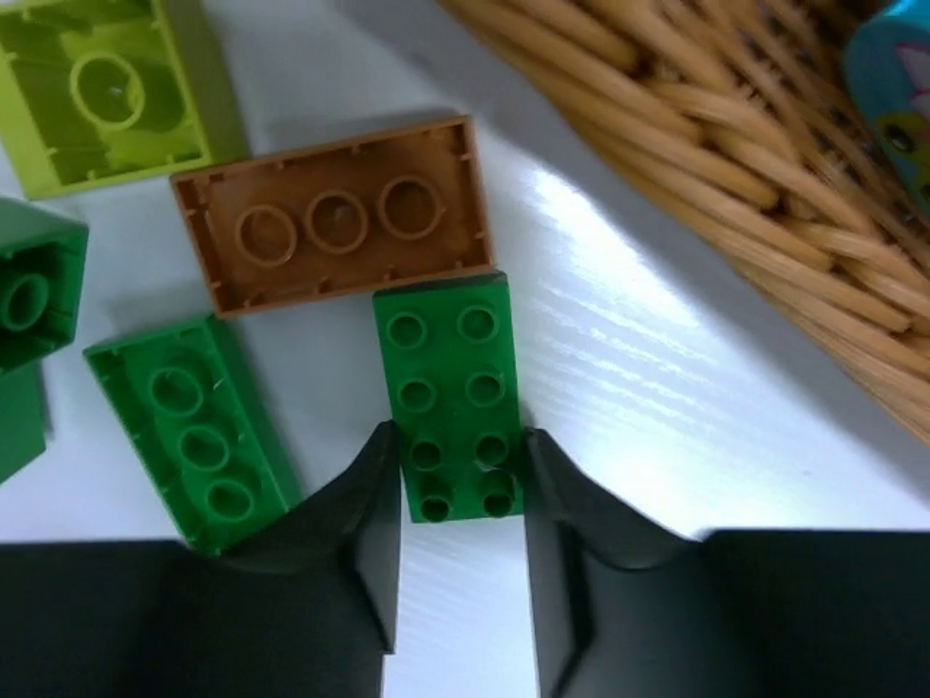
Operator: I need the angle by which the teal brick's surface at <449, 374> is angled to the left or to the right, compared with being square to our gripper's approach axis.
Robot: 1 degree left
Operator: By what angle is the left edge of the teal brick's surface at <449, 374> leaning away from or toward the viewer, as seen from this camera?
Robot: 3 degrees away
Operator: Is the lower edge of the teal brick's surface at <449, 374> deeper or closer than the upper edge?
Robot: deeper
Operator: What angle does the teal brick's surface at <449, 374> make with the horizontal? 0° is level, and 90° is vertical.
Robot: 1 degree
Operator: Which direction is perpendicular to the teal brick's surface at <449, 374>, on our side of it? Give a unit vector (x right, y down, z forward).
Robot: [-0.03, 0.33, -0.94]
